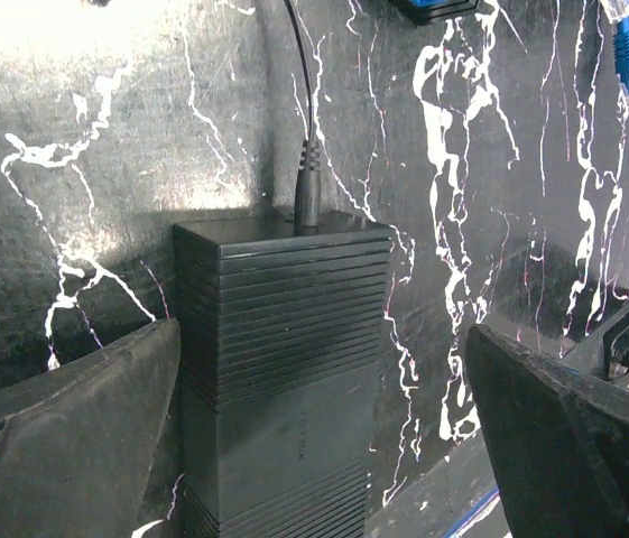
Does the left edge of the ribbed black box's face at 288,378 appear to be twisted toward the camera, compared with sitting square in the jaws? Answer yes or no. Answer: yes
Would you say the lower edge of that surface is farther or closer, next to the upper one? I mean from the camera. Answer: farther
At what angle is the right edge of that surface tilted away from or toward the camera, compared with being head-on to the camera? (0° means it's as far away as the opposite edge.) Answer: 38° away from the camera
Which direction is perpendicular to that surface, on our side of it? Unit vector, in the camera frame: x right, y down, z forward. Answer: x=0.60, y=0.25, z=-0.76
